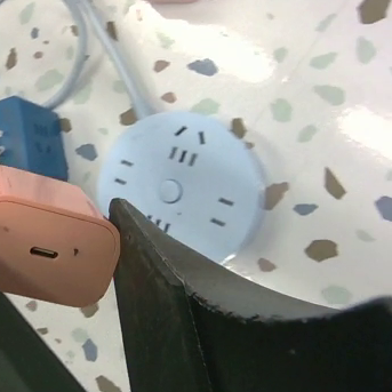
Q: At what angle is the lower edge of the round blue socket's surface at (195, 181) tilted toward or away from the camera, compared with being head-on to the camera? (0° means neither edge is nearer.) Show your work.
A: Normal (right, down, forward): x=-0.27, y=-0.03, z=-0.96
Result: 4 degrees toward
